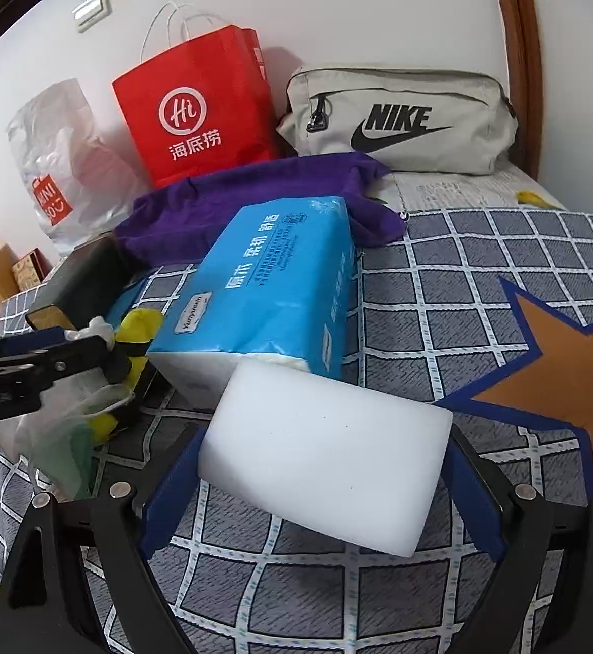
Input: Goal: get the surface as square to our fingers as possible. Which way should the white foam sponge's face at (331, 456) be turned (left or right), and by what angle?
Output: turn it right by 11°
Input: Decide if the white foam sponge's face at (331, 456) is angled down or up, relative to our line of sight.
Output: up
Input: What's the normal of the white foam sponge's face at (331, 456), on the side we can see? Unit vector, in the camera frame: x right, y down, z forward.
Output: x=-0.21, y=-0.53, z=-0.82
